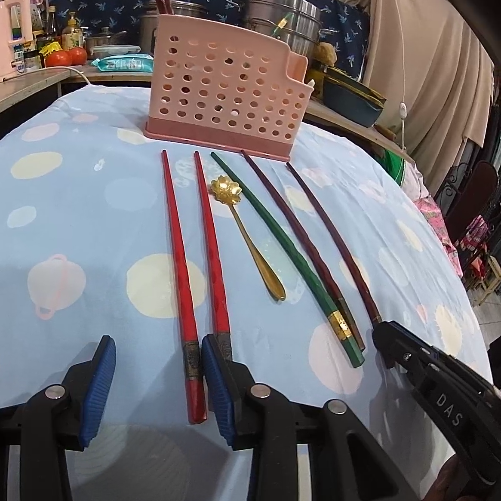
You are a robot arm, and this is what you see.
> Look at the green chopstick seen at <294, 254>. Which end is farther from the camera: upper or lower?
The upper end.
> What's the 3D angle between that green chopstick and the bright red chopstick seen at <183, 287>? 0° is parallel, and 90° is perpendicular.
13 deg.
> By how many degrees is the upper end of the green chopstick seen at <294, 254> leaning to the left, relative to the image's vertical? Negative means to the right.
35
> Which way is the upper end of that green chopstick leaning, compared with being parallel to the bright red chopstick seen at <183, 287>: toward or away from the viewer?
Toward the viewer.
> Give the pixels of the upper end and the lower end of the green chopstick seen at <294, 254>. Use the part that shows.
<211, 152> and <359, 366>
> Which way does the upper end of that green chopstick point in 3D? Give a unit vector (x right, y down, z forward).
x=-0.47, y=-0.72, z=0.51
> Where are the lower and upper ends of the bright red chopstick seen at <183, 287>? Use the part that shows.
<198, 423> and <163, 150>
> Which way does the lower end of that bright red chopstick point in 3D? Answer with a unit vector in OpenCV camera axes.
x=0.27, y=0.74, z=-0.62
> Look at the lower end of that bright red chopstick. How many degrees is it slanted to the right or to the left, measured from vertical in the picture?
To the right by 7 deg.
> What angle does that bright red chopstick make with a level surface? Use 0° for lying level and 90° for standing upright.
1 deg.
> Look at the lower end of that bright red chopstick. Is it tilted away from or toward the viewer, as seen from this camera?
Toward the viewer.
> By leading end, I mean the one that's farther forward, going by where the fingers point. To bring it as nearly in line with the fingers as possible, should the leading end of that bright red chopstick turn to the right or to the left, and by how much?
Turn it to the right by 3 deg.
